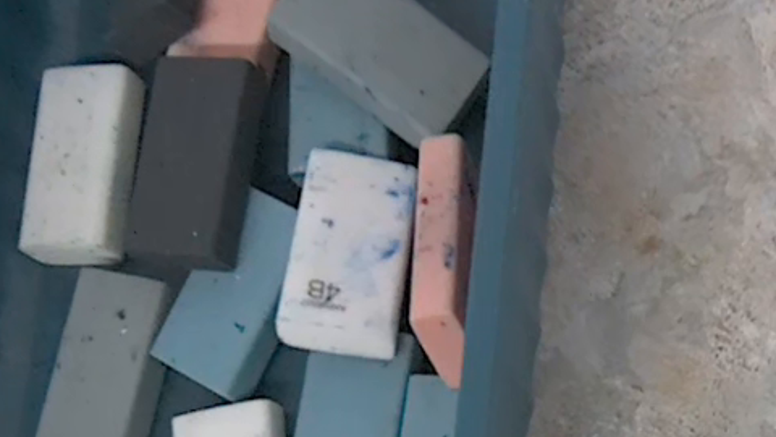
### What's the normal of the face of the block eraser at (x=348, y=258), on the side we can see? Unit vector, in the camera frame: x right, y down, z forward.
(-0.01, -0.61, -0.79)

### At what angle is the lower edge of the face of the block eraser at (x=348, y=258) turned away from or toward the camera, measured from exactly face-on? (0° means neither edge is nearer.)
toward the camera by 36 deg

